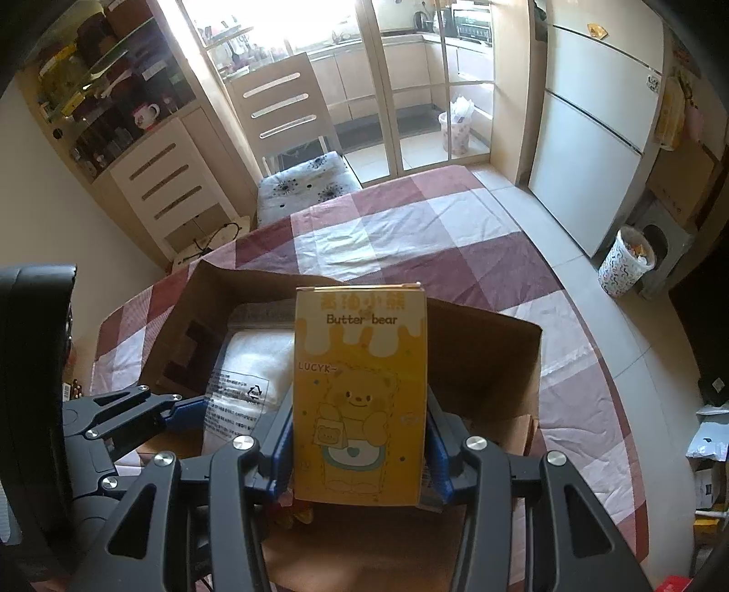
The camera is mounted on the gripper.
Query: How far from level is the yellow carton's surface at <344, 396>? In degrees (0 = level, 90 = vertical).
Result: 18°
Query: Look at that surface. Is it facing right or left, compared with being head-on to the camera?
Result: Left
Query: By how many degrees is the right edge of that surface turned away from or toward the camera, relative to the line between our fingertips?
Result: 8° toward
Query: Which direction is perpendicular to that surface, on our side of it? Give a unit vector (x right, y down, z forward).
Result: x=-0.11, y=-0.22, z=-0.97
